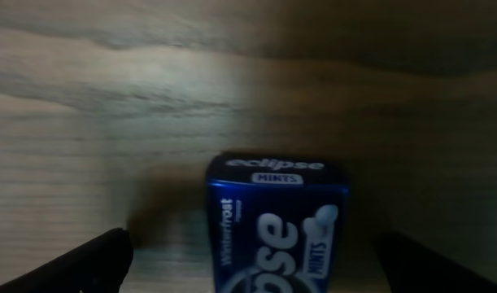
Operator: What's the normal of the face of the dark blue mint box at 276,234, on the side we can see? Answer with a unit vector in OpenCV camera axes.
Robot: x=-0.06, y=0.22, z=-0.97
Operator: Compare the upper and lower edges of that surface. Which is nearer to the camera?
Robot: Upper.
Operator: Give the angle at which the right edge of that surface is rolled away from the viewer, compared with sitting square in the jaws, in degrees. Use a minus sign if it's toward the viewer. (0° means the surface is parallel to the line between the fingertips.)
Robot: 0
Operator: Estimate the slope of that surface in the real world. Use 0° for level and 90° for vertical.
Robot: 2 degrees.
